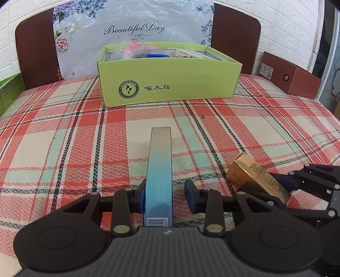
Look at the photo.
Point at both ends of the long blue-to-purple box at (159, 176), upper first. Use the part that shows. (161, 126) and (157, 226)
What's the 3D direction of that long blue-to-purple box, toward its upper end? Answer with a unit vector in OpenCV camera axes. (-0.01, -0.66, 0.75)
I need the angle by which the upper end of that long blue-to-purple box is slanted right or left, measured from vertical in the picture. 2 deg right
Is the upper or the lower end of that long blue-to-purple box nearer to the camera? The lower end
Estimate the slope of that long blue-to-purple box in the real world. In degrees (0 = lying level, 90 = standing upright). 2 deg
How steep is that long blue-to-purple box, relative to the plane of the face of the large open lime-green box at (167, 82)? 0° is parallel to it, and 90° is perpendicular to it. 73 deg
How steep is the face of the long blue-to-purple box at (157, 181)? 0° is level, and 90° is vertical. 2 deg
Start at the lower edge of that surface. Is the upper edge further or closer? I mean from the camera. Further
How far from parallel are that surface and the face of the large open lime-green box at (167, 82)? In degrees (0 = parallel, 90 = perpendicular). 86 deg
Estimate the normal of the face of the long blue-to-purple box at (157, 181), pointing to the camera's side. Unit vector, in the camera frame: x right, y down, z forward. (0.05, -0.75, -0.66)
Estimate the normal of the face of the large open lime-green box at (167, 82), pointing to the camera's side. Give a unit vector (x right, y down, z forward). (0.29, 0.70, -0.66)
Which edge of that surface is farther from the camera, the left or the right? The right edge
